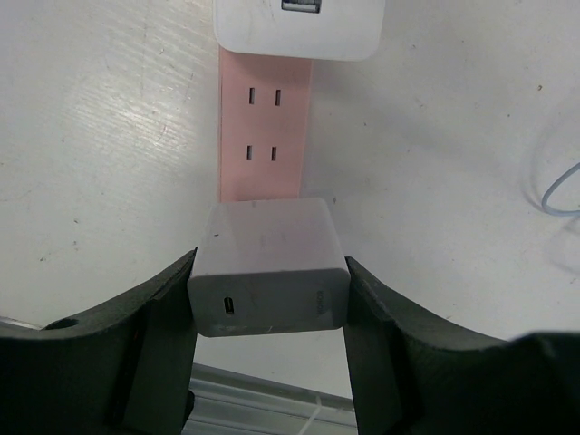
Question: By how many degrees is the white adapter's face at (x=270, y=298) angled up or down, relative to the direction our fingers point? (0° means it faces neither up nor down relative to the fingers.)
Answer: up by 26°

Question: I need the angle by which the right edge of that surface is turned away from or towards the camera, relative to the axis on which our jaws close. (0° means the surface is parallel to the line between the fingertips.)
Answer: away by 5°

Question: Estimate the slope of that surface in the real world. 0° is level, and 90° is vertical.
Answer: 3°

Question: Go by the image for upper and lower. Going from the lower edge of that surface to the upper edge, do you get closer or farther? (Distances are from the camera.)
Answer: closer

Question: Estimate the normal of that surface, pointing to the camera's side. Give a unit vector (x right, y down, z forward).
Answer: x=0.07, y=0.41, z=-0.91

